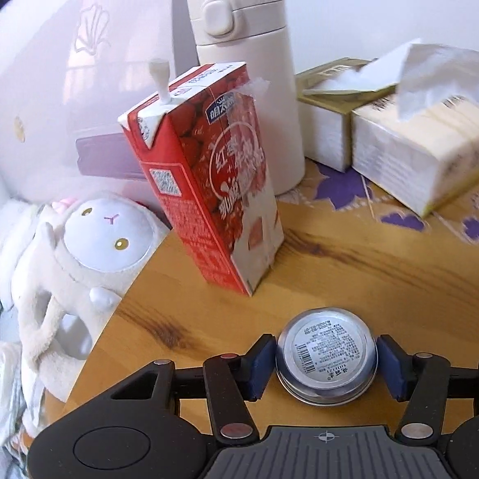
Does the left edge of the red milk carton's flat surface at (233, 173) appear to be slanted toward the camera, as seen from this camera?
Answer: yes
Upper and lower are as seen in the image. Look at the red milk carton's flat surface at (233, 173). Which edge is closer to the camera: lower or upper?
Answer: upper
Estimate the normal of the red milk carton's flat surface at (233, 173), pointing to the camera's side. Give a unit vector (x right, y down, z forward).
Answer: (0.81, 0.25, -0.54)
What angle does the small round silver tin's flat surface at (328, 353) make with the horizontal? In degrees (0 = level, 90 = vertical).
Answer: 3 degrees
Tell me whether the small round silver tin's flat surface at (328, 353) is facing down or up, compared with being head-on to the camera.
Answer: up
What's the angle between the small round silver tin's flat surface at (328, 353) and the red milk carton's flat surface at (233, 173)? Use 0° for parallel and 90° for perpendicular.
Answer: 87 degrees
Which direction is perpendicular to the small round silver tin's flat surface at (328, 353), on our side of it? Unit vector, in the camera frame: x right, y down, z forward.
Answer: (-0.23, -0.63, -0.74)
